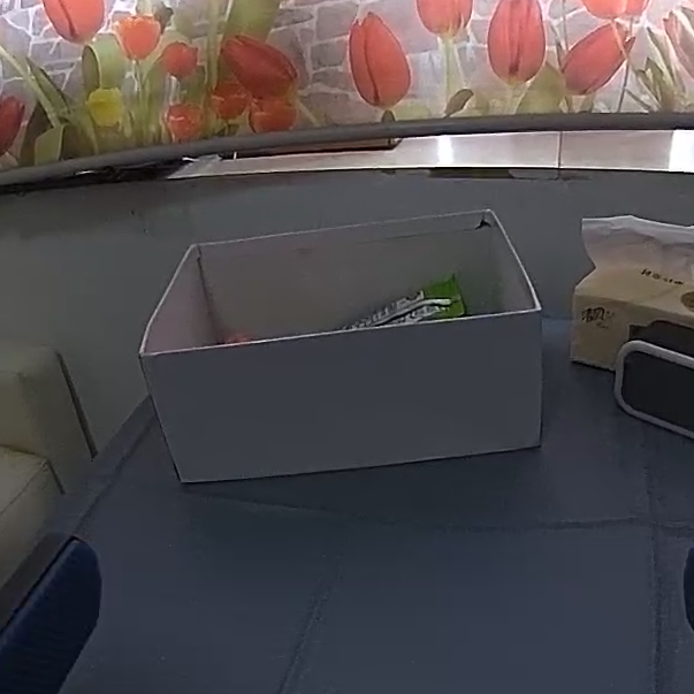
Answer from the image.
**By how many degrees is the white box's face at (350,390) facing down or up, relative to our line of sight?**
33° down

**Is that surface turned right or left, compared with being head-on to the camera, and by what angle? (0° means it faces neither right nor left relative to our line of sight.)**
1° right

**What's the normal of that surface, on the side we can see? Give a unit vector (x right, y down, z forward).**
(0.02, 0.50, -0.87)

